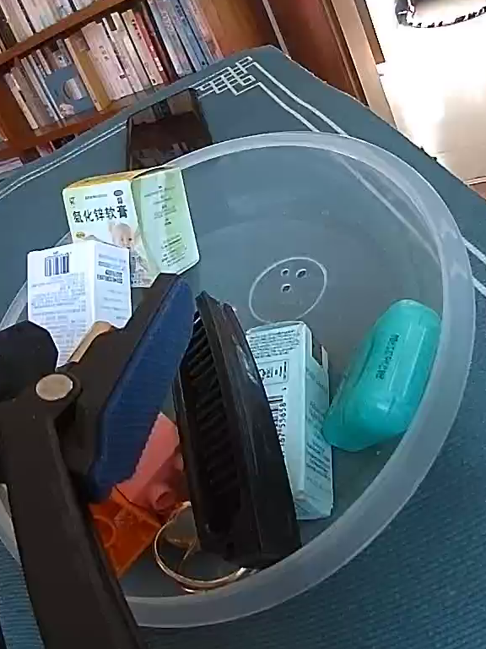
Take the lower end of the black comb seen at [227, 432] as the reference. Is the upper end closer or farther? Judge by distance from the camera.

farther

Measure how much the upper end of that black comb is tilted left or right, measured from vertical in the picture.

11° left

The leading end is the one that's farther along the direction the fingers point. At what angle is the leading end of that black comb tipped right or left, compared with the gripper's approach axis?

17° left

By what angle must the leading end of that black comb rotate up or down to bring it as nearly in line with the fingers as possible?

turn it 15° down

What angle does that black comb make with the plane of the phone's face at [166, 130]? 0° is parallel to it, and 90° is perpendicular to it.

4°

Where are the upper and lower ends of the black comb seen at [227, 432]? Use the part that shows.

[204, 293] and [258, 568]

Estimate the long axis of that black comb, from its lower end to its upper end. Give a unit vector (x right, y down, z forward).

x=-0.15, y=-0.74, z=0.66

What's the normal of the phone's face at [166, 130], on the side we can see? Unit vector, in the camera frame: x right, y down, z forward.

x=-0.39, y=-0.62, z=-0.68

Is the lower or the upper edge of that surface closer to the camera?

lower

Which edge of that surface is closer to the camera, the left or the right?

right

